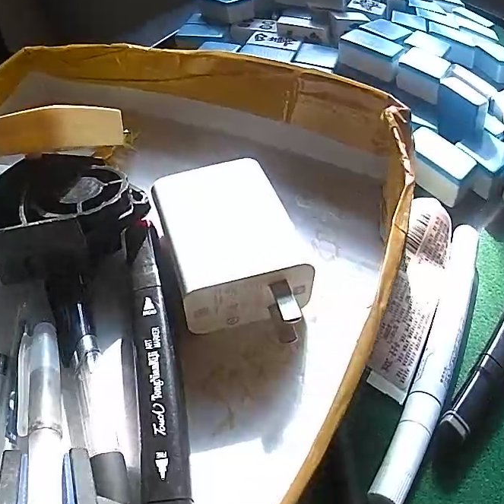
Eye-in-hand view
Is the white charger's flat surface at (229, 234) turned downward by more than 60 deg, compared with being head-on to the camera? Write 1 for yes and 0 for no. 0
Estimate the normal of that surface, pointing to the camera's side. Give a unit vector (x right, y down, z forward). (0.02, -0.64, -0.76)
